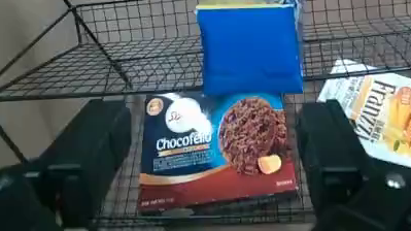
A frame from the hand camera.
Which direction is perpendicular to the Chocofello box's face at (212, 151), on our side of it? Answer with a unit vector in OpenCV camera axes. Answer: x=-0.23, y=-0.42, z=-0.88
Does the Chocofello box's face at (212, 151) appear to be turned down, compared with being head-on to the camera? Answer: nope
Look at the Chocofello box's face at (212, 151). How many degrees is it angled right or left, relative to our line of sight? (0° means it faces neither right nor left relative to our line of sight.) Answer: left by 14 degrees
